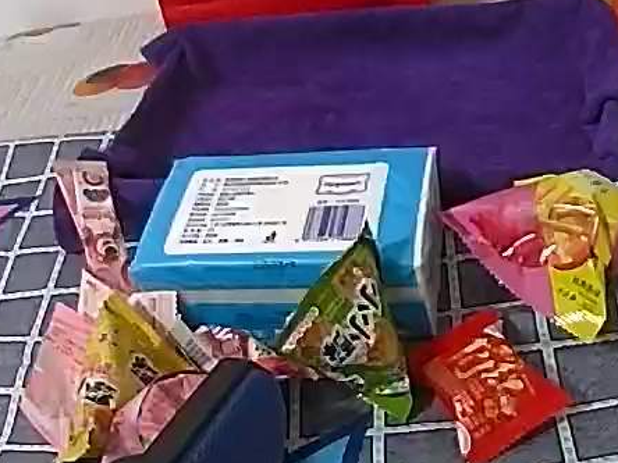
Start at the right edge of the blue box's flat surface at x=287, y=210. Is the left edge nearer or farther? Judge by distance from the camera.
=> farther
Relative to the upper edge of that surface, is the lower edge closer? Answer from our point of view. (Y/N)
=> Y
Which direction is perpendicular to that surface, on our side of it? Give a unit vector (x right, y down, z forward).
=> x=-0.24, y=-0.71, z=-0.67
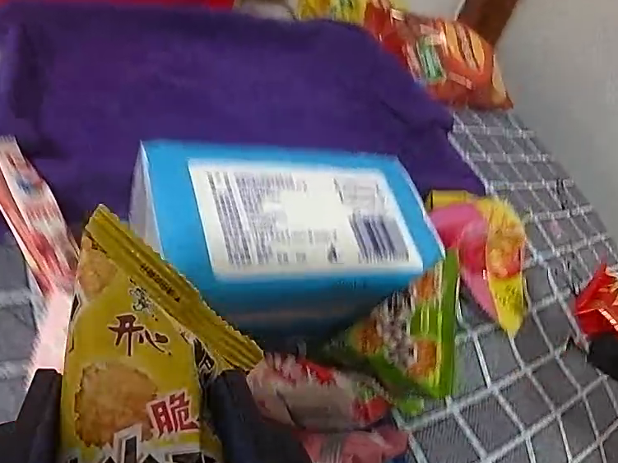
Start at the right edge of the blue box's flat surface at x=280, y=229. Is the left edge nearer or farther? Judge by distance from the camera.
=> nearer
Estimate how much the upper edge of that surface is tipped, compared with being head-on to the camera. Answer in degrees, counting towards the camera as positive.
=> -39
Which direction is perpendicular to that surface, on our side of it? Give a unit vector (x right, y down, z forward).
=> x=0.40, y=-0.58, z=-0.71
